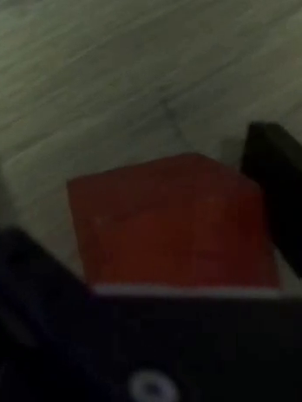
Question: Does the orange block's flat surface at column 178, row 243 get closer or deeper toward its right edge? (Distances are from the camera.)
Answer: Deeper.

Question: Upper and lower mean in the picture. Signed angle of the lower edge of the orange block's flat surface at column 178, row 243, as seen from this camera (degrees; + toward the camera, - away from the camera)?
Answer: 5

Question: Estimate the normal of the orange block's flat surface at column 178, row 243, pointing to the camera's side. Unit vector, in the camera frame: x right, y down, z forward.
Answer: (0.20, -0.15, -0.97)

